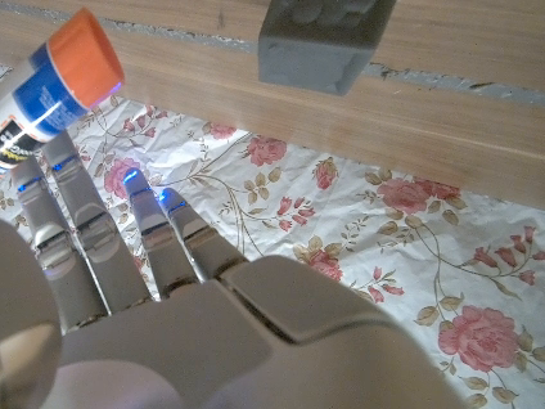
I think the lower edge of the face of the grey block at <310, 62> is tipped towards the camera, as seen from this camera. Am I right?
nope
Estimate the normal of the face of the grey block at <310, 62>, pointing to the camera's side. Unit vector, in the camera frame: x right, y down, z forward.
(-0.31, 0.95, -0.10)
